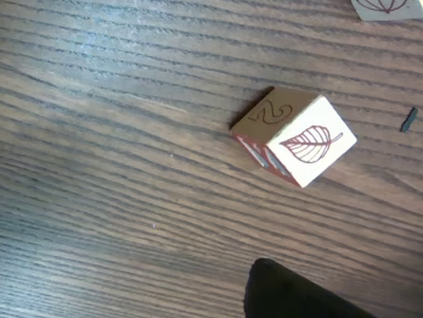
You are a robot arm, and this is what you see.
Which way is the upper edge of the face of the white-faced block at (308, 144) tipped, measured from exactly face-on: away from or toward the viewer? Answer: toward
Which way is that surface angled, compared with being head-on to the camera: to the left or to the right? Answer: right
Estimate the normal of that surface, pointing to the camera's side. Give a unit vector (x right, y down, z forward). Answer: (0.45, 0.22, -0.86)
